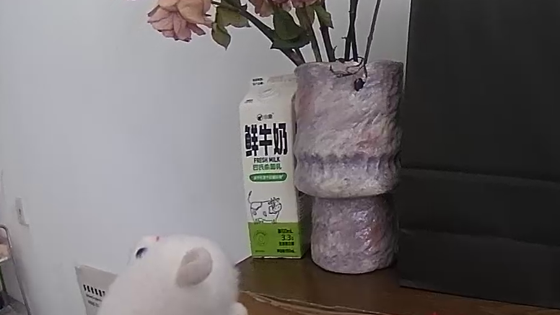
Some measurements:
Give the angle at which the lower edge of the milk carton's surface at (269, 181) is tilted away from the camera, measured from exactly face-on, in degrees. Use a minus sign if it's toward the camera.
11
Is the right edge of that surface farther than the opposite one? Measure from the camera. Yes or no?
no
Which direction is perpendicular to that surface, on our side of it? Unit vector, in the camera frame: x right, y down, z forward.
(-0.37, 0.13, -0.92)
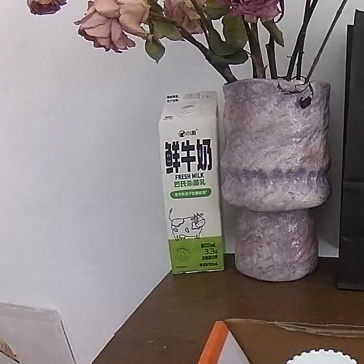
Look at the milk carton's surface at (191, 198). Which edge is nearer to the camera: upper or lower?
the upper edge
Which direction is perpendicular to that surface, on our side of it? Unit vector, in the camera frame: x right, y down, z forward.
(-0.15, 0.17, -0.97)
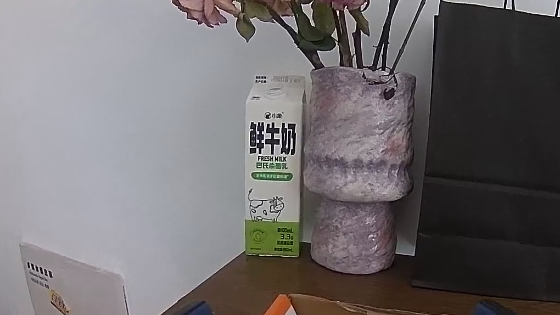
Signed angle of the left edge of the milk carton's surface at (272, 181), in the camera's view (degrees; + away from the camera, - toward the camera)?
10
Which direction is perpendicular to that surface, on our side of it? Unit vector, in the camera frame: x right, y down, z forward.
(-0.15, 0.12, -0.98)
